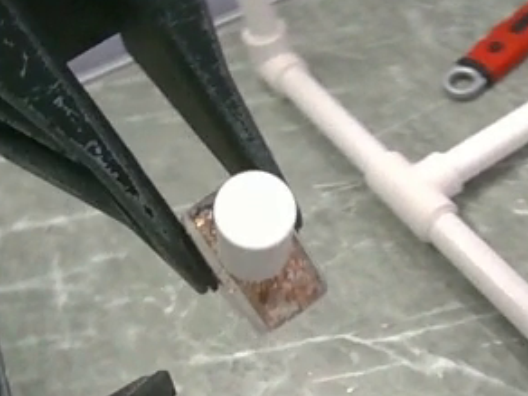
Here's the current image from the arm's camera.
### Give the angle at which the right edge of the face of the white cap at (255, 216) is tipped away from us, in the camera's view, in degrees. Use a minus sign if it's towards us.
-5

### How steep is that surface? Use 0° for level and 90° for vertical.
31°

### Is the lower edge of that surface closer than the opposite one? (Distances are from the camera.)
Yep

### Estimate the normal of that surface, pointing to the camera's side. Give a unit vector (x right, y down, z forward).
x=-0.07, y=-0.17, z=-0.98

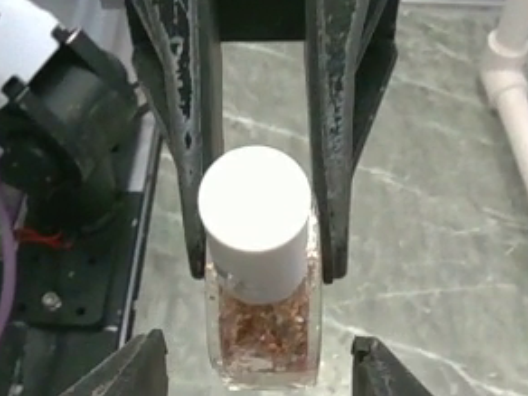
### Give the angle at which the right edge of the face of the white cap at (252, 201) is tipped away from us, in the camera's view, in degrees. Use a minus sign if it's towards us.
-2

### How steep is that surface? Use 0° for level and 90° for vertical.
20°

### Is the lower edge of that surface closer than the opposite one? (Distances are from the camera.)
Yep

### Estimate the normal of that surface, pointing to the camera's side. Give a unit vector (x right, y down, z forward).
x=-0.02, y=-0.26, z=-0.97

